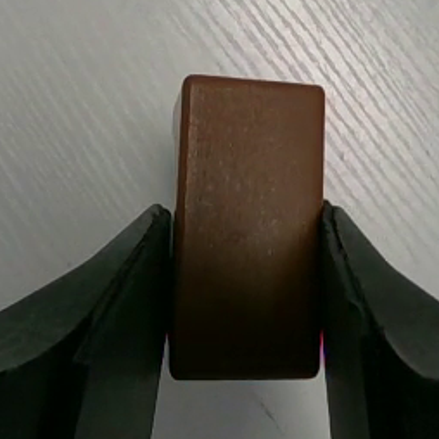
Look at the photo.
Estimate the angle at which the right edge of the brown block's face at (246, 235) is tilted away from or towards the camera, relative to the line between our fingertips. 11 deg away from the camera
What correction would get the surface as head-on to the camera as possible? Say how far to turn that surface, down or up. 0 deg
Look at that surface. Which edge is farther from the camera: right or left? The right edge
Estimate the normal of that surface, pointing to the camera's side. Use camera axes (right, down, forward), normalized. x=0.12, y=-0.03, z=-0.99
